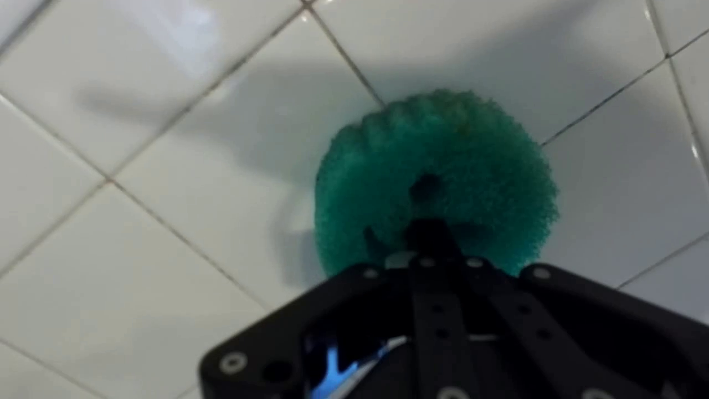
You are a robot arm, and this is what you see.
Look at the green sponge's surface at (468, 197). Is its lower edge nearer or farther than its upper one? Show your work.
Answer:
Normal (right, down, forward): [0.03, 0.41, -0.91]
Result: farther
